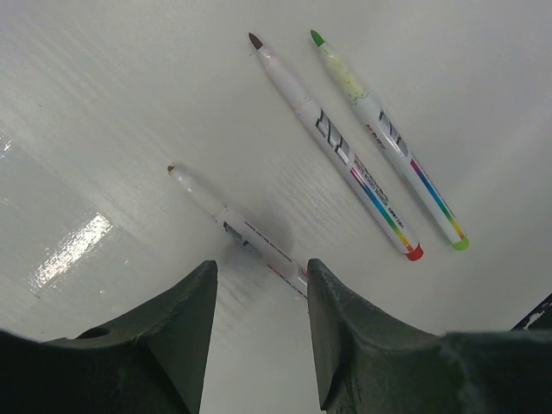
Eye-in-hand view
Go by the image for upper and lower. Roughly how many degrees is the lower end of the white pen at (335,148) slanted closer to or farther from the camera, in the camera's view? 17° farther
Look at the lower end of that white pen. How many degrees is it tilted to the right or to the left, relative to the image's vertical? 37° right
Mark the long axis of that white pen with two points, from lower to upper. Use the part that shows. (418,258) and (249,34)
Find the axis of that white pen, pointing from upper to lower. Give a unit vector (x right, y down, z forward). x=0.63, y=0.72, z=0.28
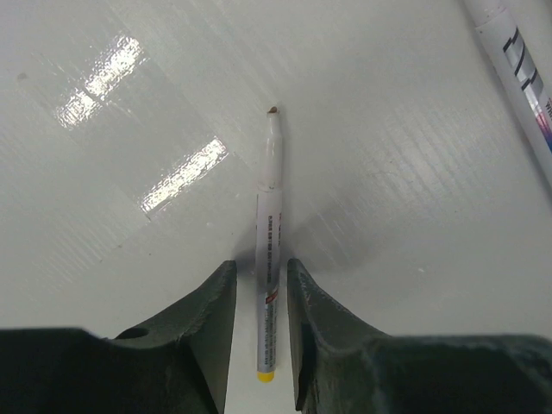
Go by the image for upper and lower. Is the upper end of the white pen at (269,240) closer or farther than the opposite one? closer
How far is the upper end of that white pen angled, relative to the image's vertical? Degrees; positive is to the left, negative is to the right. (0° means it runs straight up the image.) -2
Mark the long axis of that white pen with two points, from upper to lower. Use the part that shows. (274,107) and (263,381)
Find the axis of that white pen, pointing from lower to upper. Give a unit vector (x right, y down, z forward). x=0.04, y=-0.96, z=-0.29
